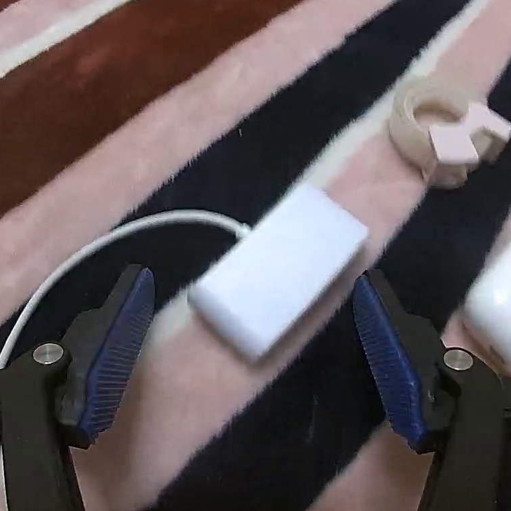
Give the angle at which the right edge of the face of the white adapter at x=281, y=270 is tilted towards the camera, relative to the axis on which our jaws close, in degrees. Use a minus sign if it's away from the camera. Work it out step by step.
Normal (right, down, forward): [-0.02, -0.39, -0.92]
Line between the fingertips: [1.00, 0.00, 0.02]
Result: 2
